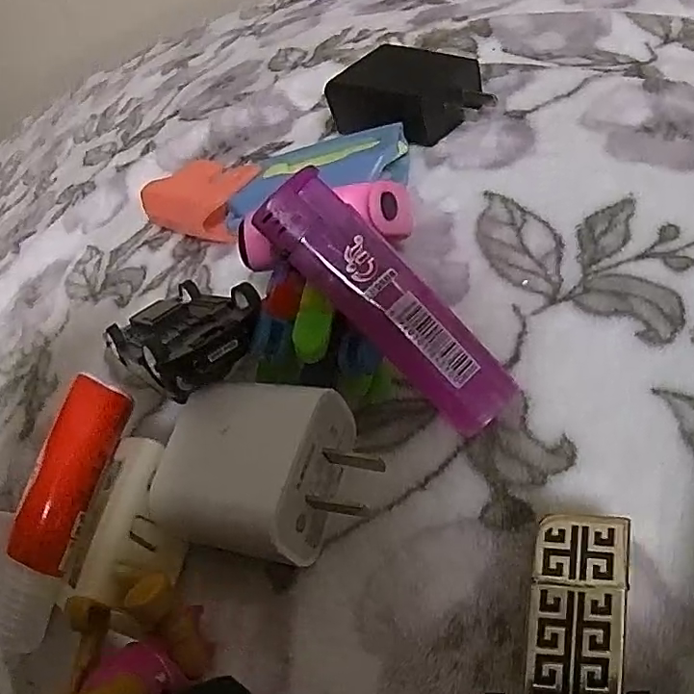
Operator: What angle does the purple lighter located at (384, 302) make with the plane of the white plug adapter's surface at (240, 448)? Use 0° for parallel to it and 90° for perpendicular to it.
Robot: 41 degrees
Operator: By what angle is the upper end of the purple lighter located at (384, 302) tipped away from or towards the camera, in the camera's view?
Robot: 1 degree away from the camera
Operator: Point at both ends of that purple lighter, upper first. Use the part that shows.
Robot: (277, 189) and (492, 419)
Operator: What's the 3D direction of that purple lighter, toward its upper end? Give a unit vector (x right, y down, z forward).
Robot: [-0.70, -0.72, 0.00]
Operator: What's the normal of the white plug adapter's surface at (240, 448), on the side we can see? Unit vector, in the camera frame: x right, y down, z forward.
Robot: [-0.35, -0.57, -0.74]
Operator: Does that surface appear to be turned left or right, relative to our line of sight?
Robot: Left
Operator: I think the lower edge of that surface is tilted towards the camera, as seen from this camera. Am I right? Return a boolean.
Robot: True
